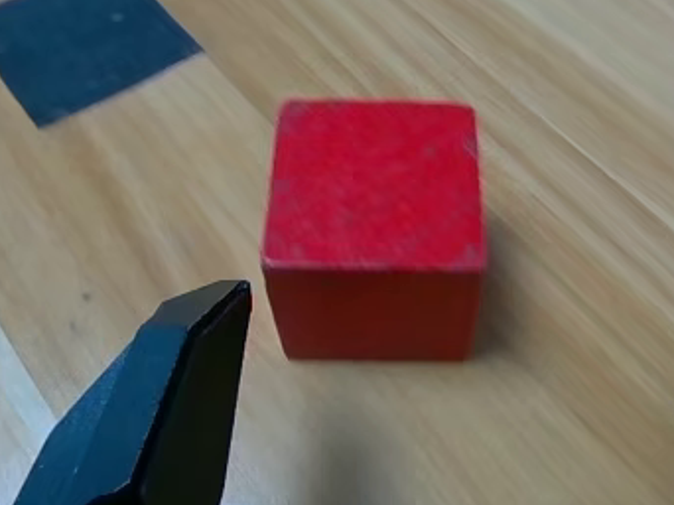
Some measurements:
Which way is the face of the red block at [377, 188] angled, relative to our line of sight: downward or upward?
upward
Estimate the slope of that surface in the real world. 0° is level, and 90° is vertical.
2°
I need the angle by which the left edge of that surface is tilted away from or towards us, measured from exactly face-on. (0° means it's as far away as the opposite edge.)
1° away from us
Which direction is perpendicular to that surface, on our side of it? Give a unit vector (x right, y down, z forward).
(-0.06, -0.55, -0.83)
